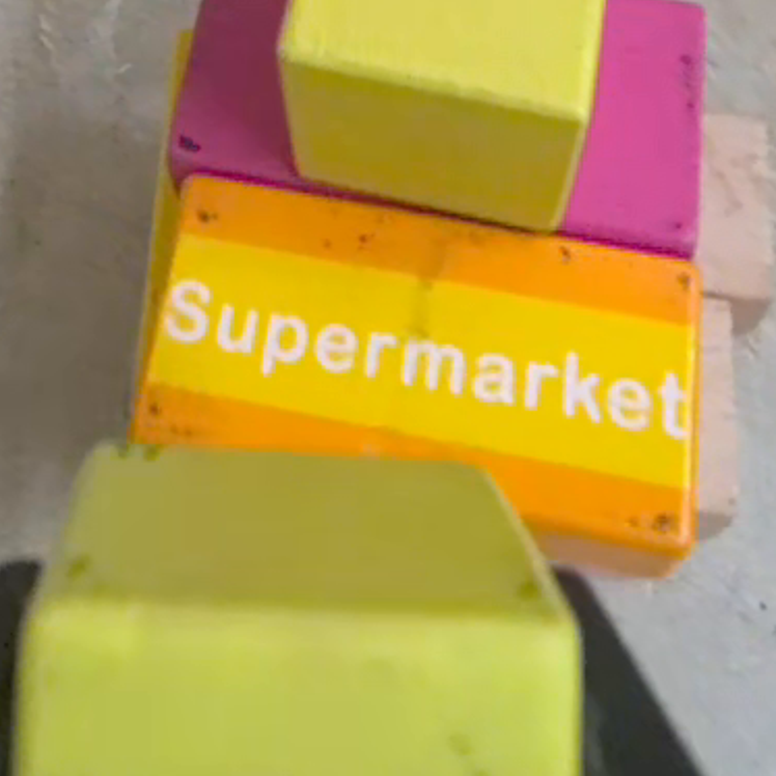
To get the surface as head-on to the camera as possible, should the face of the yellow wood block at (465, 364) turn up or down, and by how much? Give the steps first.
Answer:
Normal (right, down, forward): [0.02, -0.24, -0.97]
Result: Turn it 15 degrees down
